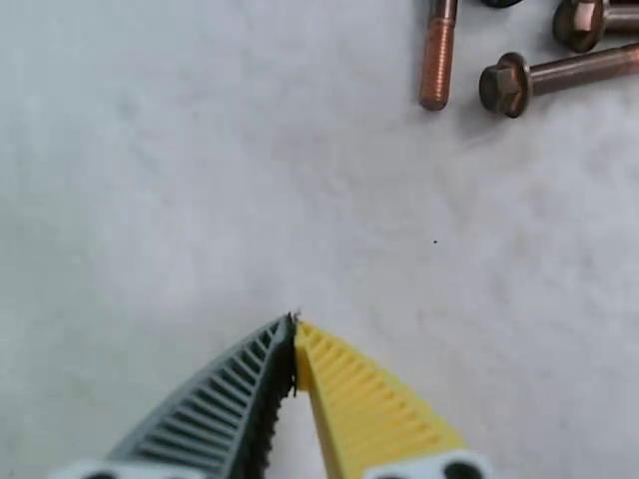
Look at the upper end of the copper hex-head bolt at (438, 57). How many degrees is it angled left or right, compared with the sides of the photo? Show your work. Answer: Ends: upper (445, 0); lower (432, 110)
Result: 7° right
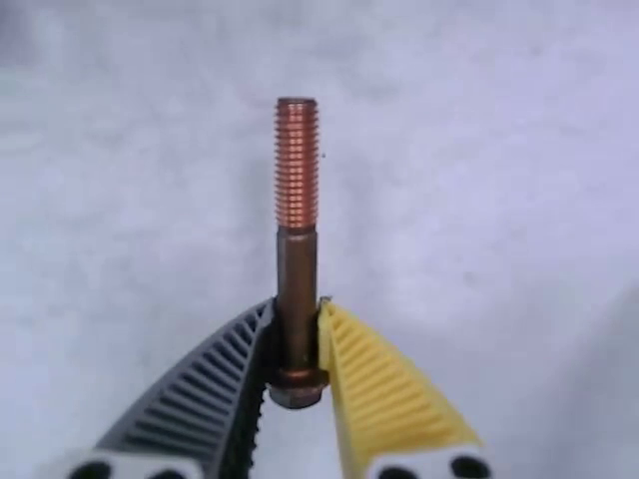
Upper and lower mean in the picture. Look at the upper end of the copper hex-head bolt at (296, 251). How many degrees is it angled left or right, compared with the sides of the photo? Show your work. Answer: Ends: upper (297, 98); lower (296, 408)
Result: 0°
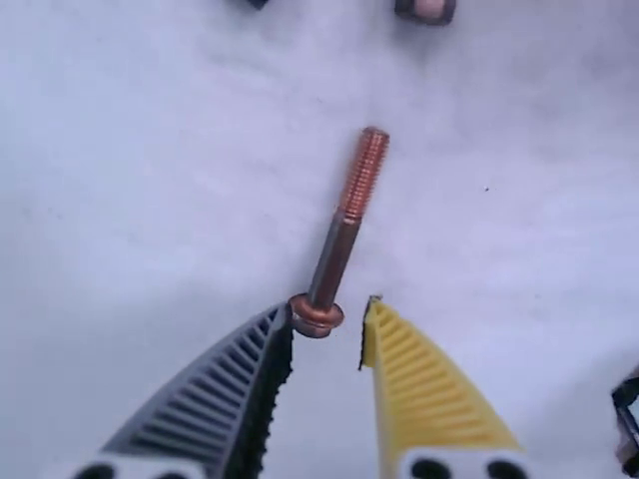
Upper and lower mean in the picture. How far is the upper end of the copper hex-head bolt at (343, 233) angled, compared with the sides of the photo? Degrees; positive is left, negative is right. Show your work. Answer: Ends: upper (379, 129); lower (307, 336)
Result: -19
